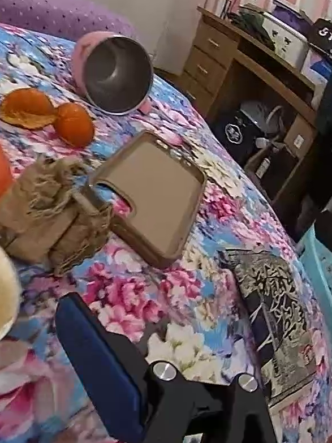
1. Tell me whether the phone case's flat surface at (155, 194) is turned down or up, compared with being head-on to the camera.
up
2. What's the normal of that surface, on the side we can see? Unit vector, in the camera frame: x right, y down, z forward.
(0.56, -0.67, -0.49)
